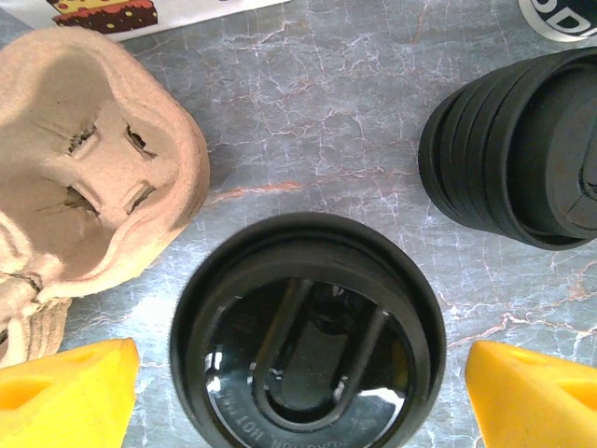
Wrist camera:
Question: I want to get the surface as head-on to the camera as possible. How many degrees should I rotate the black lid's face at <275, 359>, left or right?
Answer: turn it right by 7°

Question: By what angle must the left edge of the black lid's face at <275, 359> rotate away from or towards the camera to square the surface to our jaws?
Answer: turn it towards the camera by 2°

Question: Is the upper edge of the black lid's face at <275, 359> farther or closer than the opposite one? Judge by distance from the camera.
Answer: closer

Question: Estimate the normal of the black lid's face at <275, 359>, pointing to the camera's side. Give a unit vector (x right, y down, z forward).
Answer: (-0.05, 0.07, -1.00)

